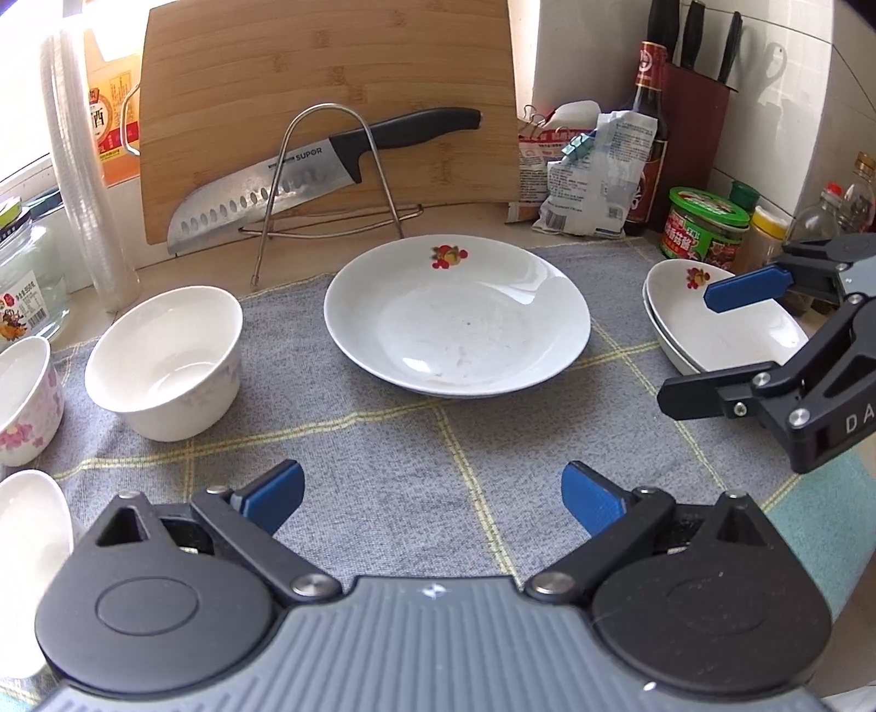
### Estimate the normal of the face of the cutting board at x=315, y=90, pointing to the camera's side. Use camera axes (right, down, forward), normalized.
[0.25, 0.34, -0.91]

